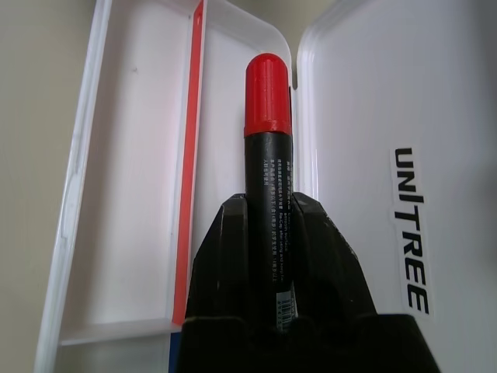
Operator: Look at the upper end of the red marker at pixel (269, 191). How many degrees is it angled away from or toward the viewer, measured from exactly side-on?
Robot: away from the viewer by 5°
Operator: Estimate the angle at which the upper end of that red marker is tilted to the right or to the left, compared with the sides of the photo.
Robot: to the left by 1°
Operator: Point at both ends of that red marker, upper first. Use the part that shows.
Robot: (266, 53) and (273, 330)
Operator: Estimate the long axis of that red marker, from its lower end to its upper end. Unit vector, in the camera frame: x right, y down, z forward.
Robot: x=-0.02, y=-1.00, z=0.09
